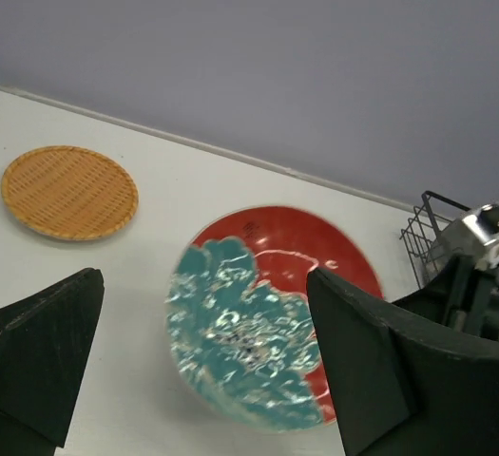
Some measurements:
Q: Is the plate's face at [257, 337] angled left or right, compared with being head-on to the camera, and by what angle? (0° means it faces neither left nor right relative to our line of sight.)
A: 9° right
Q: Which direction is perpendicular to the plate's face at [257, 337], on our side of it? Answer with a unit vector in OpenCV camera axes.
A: x=0.14, y=-0.38, z=-0.91
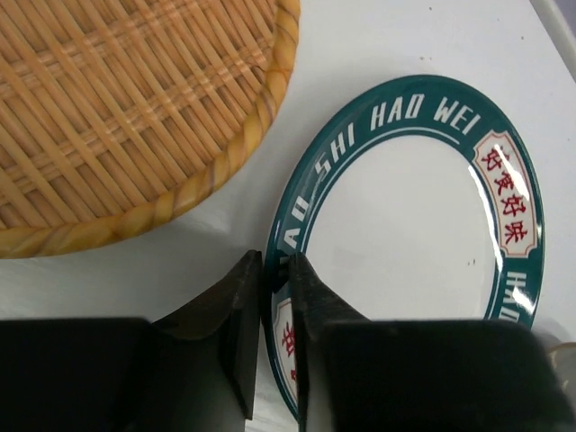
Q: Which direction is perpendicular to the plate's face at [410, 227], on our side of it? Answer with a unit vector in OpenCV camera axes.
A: x=0.43, y=0.08, z=-0.90
